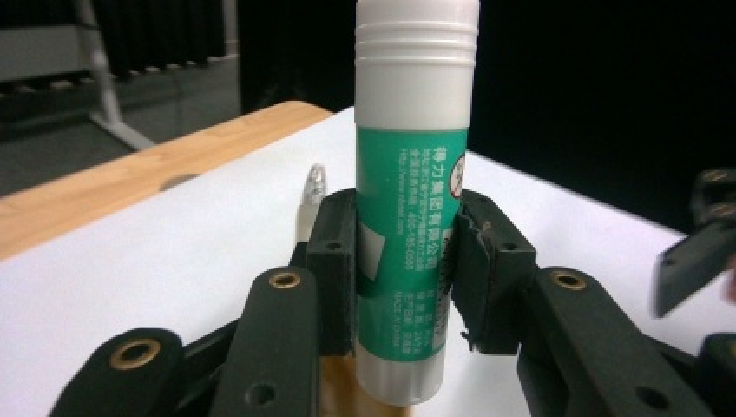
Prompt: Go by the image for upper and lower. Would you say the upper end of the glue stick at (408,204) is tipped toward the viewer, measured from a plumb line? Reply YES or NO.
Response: NO

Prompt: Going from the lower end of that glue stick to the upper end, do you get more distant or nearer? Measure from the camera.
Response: nearer

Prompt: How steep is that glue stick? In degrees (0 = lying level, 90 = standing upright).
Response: 66°

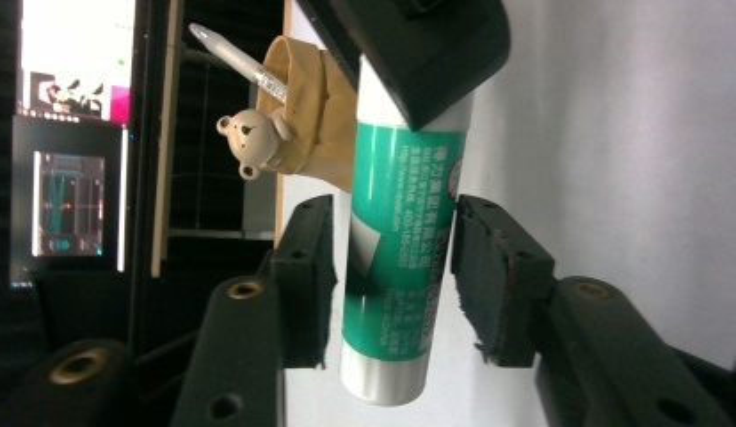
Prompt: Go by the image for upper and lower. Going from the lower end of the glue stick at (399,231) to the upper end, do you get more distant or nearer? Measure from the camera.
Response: nearer

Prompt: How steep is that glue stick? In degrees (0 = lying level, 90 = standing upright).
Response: 10°

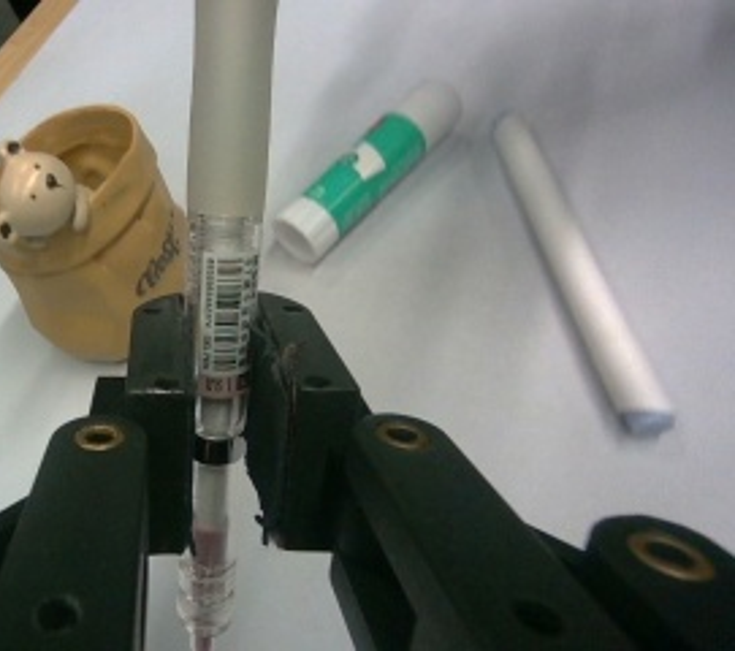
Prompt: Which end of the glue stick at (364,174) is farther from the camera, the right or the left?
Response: the right end

